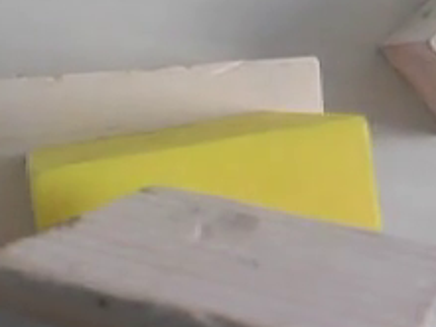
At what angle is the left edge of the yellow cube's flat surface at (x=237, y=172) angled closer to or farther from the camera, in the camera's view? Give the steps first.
Normal (right, down, forward): x=0.21, y=-0.09, z=-0.97
Result: 13° closer.
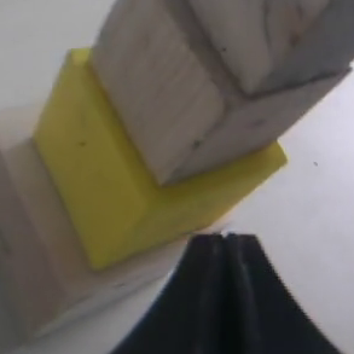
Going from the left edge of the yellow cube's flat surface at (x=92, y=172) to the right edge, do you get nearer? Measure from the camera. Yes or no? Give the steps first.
Normal (right, down, forward): x=-0.78, y=0.34, z=-0.53
Result: Yes.
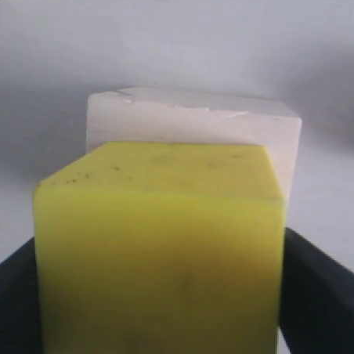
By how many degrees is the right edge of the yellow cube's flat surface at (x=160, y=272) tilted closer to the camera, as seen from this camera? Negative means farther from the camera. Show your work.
Normal (right, down, forward): x=-0.06, y=0.22, z=-0.97
Result: 6
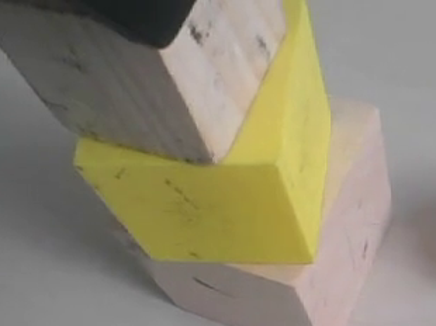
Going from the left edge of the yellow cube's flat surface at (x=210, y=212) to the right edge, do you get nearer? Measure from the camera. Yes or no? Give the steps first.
Normal (right, down, forward): x=-0.19, y=0.81, z=-0.55
Result: Yes.
